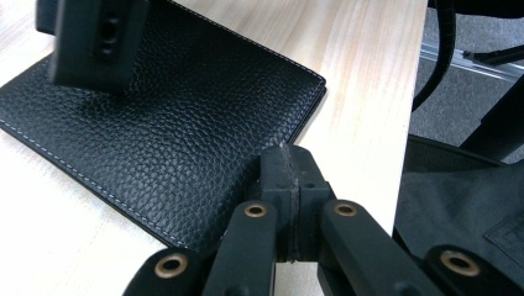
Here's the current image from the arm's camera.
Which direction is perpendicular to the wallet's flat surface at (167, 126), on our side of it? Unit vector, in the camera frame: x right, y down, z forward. (0.07, -0.46, -0.88)
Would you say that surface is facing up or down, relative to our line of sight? up
